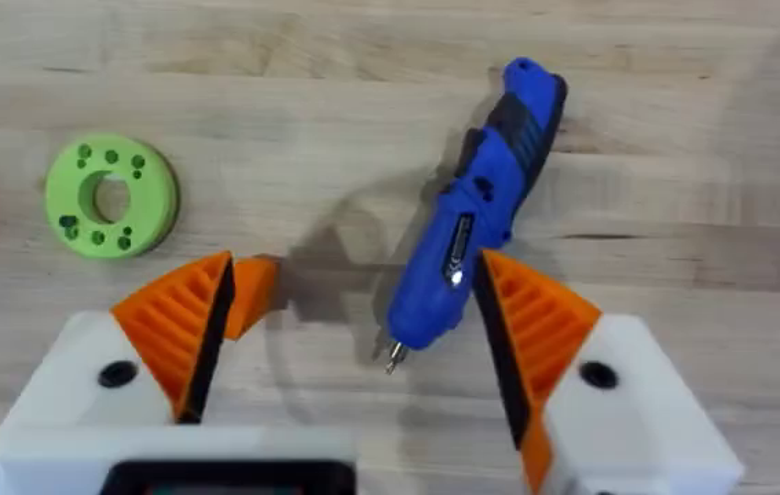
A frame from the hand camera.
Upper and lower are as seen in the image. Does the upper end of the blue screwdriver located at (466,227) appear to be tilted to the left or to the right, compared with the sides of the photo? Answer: right
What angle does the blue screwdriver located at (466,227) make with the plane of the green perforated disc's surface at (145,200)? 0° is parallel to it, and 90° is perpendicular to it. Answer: 3 degrees
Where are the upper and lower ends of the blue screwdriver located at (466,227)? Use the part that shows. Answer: (551,68) and (387,372)
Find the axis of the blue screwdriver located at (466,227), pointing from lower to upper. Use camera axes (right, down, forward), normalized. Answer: (0.47, -0.88, 0.04)
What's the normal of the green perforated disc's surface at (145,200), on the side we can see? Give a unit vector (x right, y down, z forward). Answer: (0.06, 0.05, -1.00)
